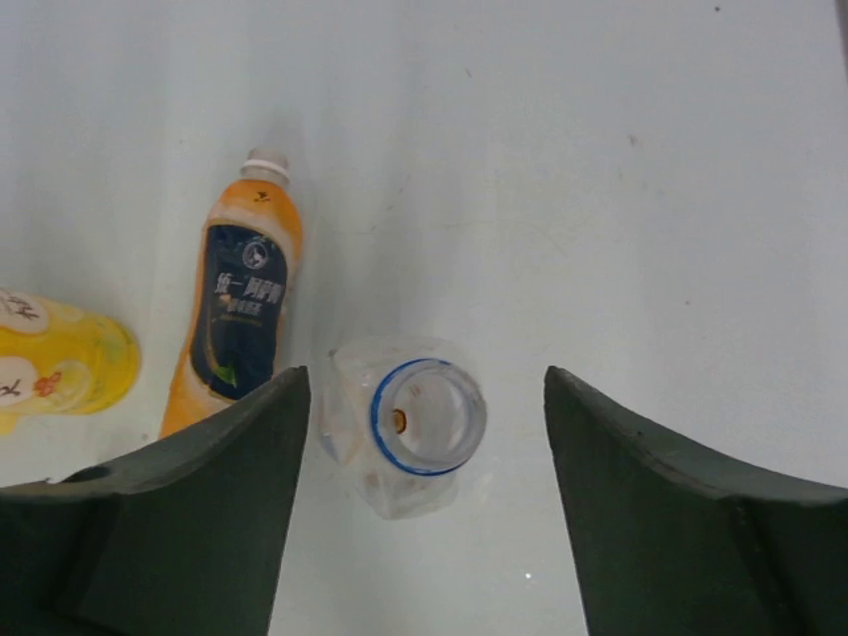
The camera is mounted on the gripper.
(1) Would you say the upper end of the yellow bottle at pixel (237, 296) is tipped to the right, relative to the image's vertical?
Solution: Yes.
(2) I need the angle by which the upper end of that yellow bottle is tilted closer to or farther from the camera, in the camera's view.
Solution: Farther by 12 degrees.
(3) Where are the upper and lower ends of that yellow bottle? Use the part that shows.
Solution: (277, 153) and (198, 442)
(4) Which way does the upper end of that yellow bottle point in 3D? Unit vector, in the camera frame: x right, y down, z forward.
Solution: (0.18, -0.96, 0.23)
